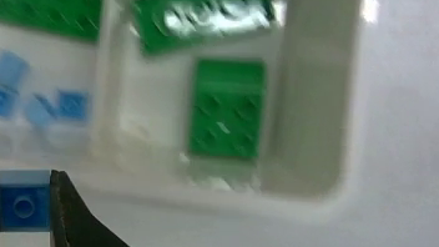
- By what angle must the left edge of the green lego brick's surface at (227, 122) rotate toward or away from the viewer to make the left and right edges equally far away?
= Turn it away from the viewer by 3°
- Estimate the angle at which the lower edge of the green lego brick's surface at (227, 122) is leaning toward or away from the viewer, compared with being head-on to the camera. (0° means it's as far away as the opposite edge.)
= Toward by 2°
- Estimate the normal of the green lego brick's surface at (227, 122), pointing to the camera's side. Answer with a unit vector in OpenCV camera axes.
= x=0.04, y=-0.03, z=-1.00
